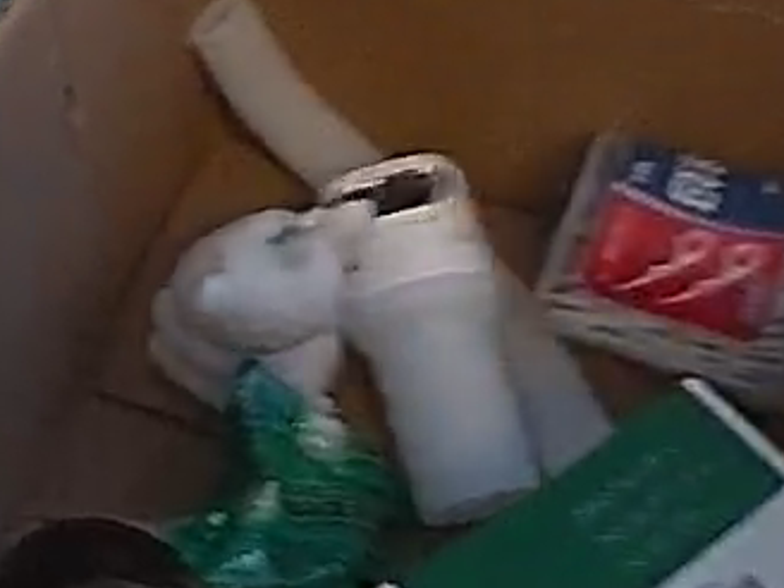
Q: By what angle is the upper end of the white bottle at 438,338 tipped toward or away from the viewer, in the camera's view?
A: 21 degrees away from the viewer.
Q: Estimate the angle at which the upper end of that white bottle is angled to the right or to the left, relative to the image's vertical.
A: 14 degrees to the left.
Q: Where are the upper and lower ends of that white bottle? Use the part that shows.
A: 395,158 and 482,516
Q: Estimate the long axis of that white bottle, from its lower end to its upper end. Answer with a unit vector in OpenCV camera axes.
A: [-0.19, -0.90, 0.39]
